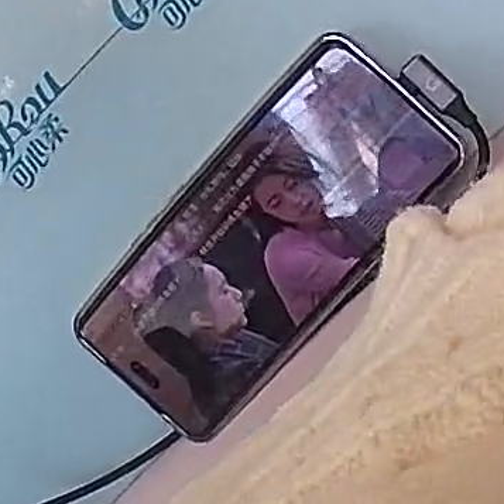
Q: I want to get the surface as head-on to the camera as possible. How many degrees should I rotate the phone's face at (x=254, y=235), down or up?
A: turn it 4° up
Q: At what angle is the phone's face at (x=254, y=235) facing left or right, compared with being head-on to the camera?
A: 10° left
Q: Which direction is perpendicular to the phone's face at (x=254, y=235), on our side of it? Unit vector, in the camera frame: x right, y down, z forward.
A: x=-0.17, y=0.08, z=-0.98
